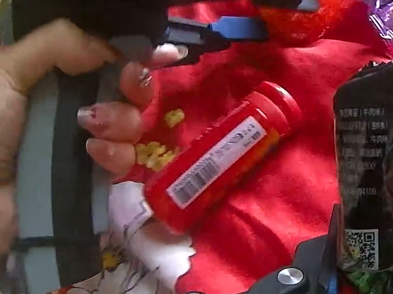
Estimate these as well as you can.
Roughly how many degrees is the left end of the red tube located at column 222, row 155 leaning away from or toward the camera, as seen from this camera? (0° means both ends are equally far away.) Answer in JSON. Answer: {"direction": "toward", "degrees": 6}
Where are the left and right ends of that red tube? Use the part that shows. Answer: column 157, row 218 and column 291, row 95
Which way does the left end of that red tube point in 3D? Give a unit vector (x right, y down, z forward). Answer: x=-0.76, y=0.65, z=-0.05
